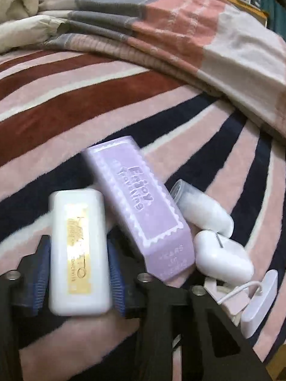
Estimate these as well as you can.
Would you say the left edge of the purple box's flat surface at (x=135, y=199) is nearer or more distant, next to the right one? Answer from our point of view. Nearer
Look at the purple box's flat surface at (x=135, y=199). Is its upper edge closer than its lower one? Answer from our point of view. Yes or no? No
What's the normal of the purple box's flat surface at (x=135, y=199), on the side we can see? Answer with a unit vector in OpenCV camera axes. x=0.22, y=-0.53, z=-0.82
